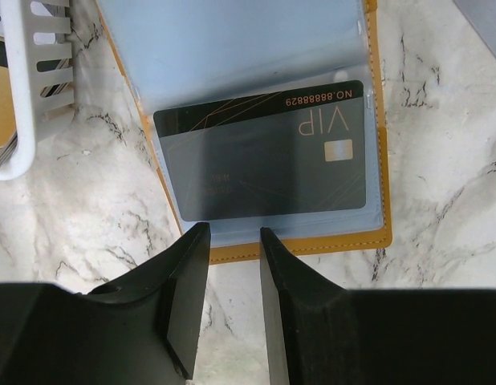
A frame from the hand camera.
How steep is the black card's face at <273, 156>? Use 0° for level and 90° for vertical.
1°.
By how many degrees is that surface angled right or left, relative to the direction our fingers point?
Left by 10°.
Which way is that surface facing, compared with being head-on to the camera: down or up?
Down.
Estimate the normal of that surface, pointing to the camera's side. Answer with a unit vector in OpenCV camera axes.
[-0.16, 0.42, -0.90]
